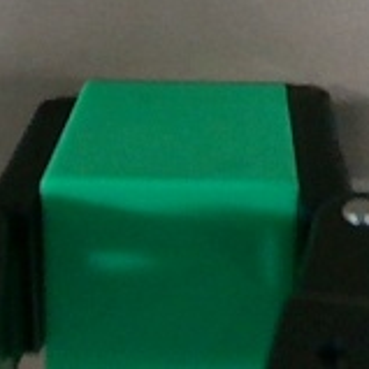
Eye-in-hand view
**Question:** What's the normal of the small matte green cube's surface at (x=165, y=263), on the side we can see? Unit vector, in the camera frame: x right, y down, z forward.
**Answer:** (-0.08, 0.47, -0.88)

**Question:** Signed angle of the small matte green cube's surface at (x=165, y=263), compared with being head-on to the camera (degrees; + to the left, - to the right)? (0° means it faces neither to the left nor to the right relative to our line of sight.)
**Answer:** 6

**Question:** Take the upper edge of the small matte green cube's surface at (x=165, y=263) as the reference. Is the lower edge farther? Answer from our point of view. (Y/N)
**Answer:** Y

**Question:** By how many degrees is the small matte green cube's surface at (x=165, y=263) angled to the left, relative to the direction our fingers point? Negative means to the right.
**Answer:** 2

